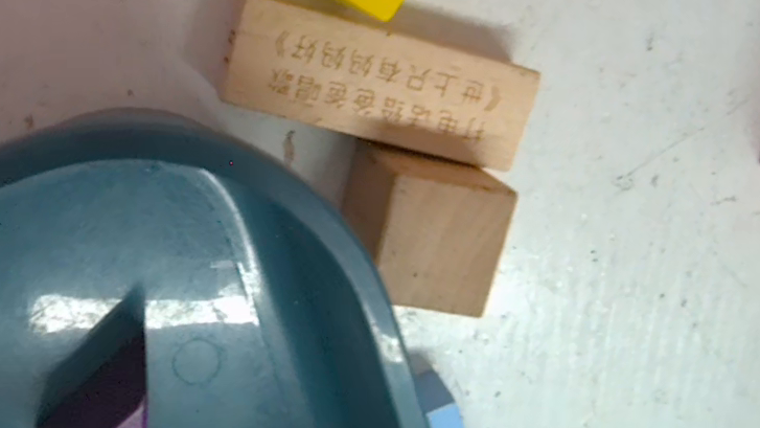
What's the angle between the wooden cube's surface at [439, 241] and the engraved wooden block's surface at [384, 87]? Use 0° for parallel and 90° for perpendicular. 2°.
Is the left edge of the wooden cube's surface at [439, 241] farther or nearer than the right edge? Nearer.
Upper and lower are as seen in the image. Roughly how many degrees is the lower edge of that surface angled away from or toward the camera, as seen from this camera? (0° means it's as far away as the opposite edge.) 24° away.
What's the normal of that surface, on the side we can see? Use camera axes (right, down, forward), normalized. x=0.29, y=0.36, z=-0.89
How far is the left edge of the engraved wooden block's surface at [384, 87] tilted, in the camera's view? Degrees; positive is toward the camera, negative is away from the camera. 19
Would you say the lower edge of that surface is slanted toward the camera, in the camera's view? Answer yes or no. No.
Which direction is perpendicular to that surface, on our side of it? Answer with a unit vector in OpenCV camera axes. x=0.31, y=0.38, z=-0.87
